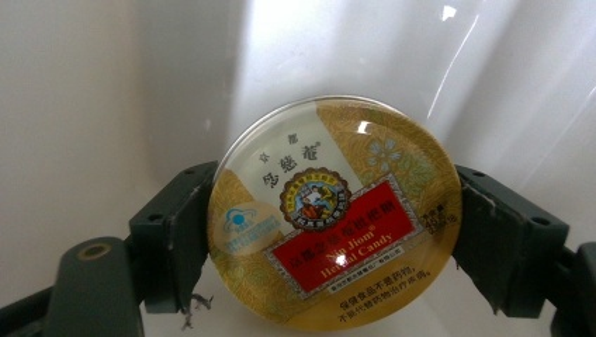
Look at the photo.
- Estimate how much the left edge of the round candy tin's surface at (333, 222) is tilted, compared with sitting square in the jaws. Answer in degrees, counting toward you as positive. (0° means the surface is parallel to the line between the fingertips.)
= 2
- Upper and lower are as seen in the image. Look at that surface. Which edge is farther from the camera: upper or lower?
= lower
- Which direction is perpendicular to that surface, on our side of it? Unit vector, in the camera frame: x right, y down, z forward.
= x=0.05, y=0.27, z=-0.96
